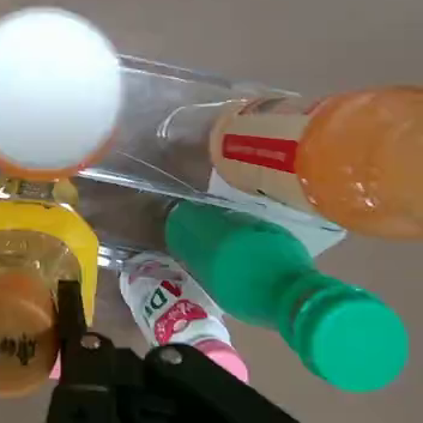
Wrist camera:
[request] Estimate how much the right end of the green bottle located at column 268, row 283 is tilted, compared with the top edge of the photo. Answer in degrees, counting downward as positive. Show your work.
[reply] Ends: right column 395, row 377; left column 171, row 211
Result: 37
